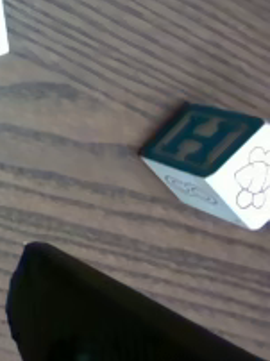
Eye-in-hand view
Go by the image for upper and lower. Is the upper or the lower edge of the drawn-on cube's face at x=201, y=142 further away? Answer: Upper.
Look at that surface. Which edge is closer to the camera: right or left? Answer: Right.
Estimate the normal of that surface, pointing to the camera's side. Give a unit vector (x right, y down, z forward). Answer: (-0.37, -0.61, -0.70)
